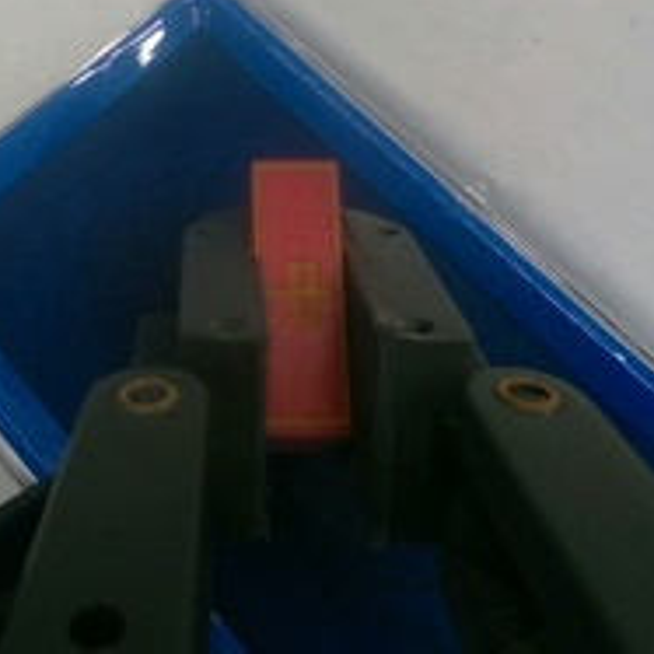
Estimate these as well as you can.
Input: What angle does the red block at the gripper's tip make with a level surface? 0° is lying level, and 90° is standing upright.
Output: 3°
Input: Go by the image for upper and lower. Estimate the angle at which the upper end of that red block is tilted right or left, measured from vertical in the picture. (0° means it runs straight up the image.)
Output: Left by 5°
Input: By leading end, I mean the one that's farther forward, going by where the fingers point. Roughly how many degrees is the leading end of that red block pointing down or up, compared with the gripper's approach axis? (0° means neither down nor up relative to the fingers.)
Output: Up by 49°
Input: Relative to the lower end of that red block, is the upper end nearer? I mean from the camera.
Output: No
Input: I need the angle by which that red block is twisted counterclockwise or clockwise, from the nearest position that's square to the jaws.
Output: Counterclockwise by 4°
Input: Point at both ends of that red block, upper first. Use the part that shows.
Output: x=290, y=159 and x=316, y=445
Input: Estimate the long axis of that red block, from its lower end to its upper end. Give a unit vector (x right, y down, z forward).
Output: [-0.09, -0.96, 0.26]
